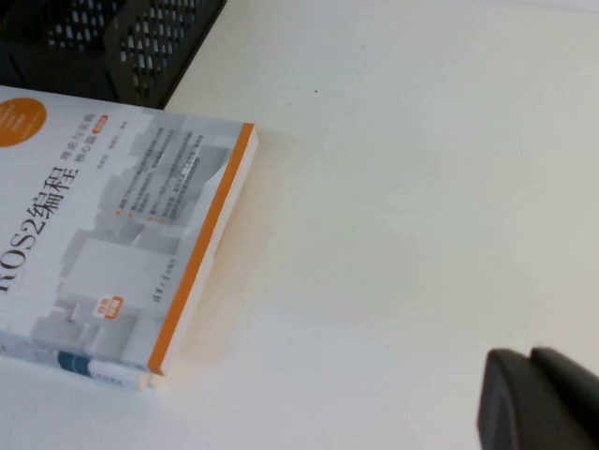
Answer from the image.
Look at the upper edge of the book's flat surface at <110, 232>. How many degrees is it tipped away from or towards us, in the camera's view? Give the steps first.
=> Normal (right, down, forward): [-0.06, -0.56, -0.82]
Result: away by 36 degrees
